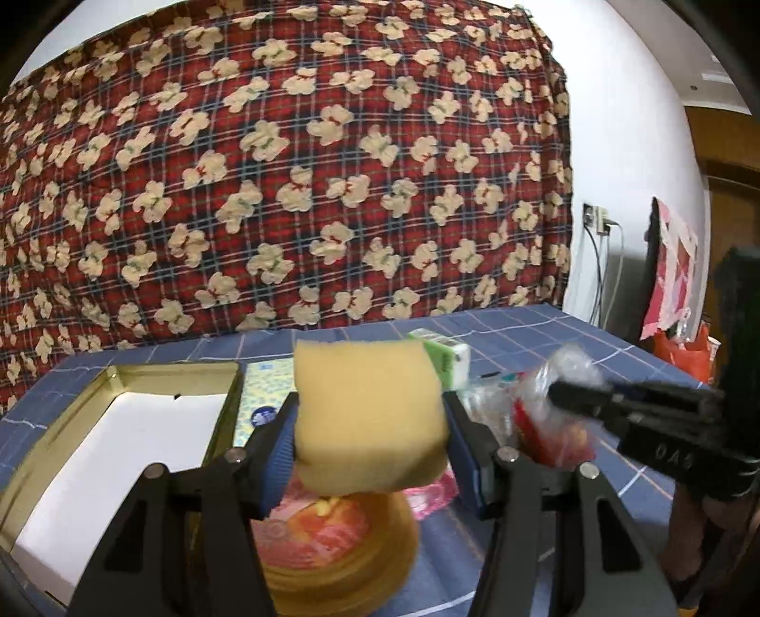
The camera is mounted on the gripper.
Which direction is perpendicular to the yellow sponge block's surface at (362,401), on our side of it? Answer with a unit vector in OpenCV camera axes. (0.09, -0.77, -0.63)
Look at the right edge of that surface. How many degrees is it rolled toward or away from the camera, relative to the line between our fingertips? 3 degrees away
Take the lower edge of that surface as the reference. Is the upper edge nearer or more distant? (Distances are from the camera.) more distant
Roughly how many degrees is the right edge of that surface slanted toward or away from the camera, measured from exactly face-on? 3 degrees away
